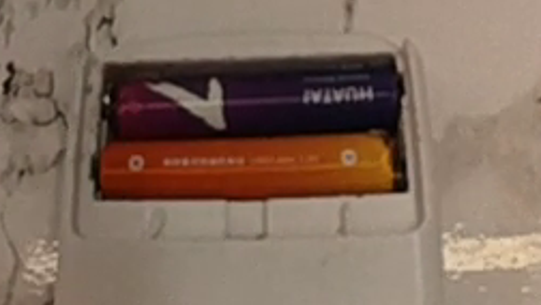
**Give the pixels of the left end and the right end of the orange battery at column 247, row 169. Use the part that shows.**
column 99, row 172 and column 395, row 163

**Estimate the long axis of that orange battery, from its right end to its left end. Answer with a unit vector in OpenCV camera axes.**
(-1.00, 0.03, 0.07)

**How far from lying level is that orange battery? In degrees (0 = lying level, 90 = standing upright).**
6°

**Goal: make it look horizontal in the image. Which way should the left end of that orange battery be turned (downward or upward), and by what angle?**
Turn it upward by 2°

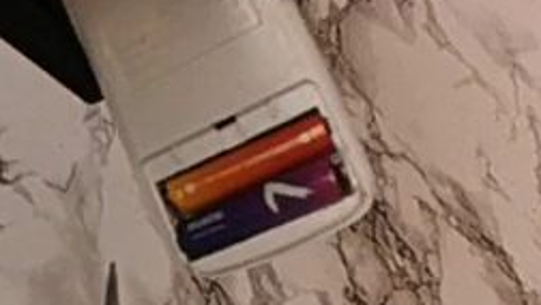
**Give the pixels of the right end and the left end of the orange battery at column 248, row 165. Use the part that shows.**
column 328, row 128 and column 167, row 201

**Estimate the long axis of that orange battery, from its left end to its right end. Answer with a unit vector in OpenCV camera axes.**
(0.89, -0.41, -0.20)

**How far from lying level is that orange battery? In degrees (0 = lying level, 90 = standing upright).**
37°

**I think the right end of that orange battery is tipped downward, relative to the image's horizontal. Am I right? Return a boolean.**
False

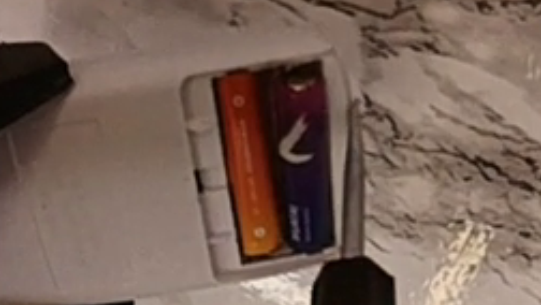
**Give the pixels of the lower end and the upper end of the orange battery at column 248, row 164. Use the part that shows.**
column 264, row 256 and column 233, row 73

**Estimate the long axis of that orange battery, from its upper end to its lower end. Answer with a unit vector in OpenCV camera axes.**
(0.13, 0.87, 0.48)

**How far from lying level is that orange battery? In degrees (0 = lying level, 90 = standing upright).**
20°

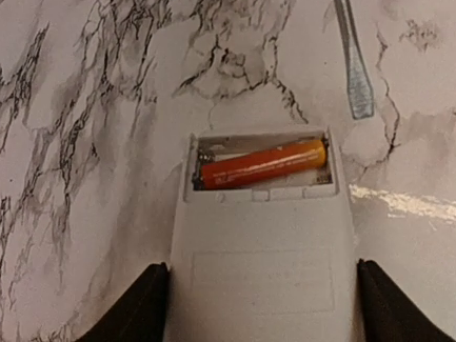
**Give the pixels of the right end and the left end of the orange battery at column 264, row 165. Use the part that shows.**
column 325, row 149 and column 202, row 180

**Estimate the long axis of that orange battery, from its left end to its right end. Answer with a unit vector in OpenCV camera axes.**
(0.97, -0.24, 0.01)

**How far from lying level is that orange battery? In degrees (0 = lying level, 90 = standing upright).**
19°

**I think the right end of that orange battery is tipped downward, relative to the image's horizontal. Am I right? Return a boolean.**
False

